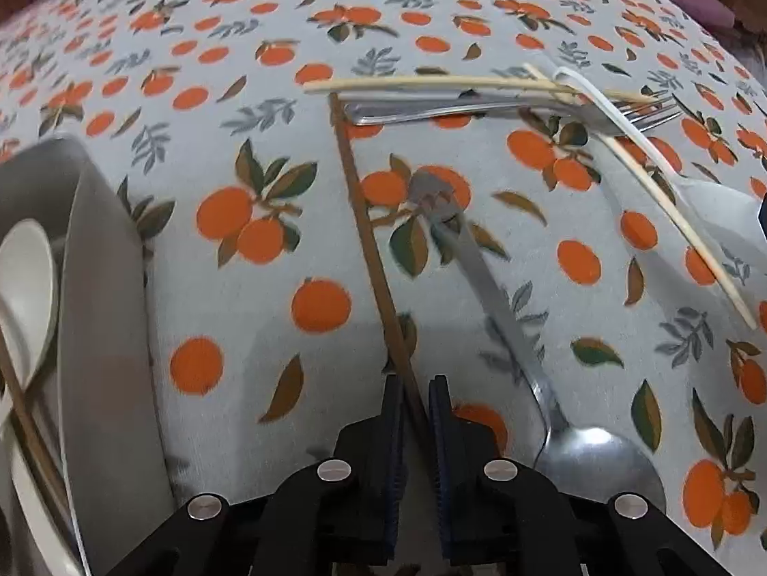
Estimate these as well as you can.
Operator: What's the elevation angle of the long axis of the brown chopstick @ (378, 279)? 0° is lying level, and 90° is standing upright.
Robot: 0 degrees.
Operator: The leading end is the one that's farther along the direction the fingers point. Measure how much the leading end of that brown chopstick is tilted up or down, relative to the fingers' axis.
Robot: 49 degrees up.
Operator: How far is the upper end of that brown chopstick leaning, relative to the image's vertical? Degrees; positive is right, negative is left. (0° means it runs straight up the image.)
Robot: -15
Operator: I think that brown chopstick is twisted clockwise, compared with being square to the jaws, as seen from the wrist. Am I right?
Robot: No.
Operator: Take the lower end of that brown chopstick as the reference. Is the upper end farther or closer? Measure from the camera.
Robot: Farther.
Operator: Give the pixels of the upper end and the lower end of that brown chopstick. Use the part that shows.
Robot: (330, 94) and (432, 464)
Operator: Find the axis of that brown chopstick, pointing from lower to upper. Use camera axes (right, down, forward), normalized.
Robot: [-0.24, -0.87, 0.43]
